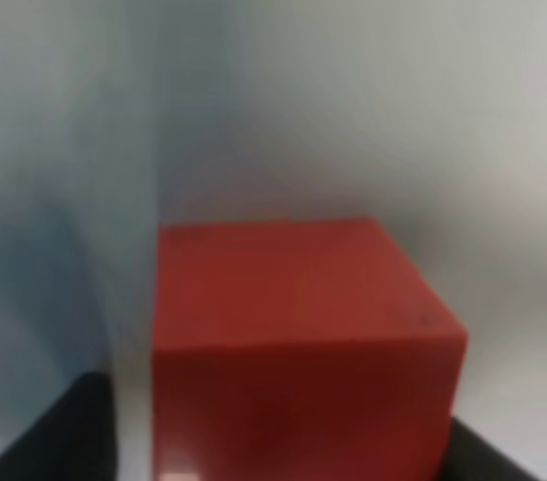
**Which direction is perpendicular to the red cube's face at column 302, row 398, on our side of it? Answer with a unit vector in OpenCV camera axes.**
(0.15, 0.36, -0.92)

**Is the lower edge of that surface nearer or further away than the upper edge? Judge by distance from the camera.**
further away

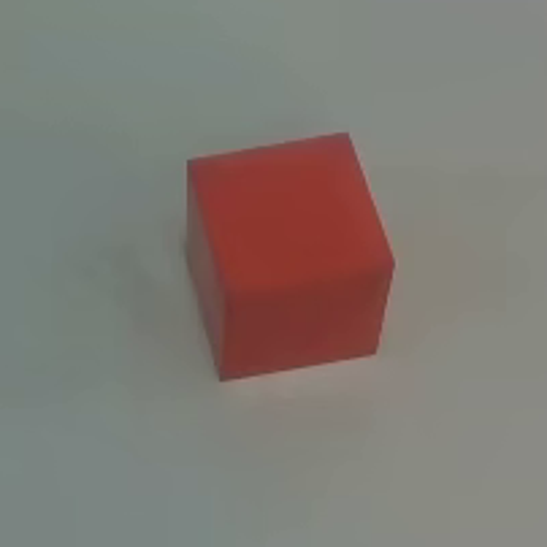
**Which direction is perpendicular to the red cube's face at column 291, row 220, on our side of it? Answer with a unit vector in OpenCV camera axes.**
(0.03, -0.53, -0.84)

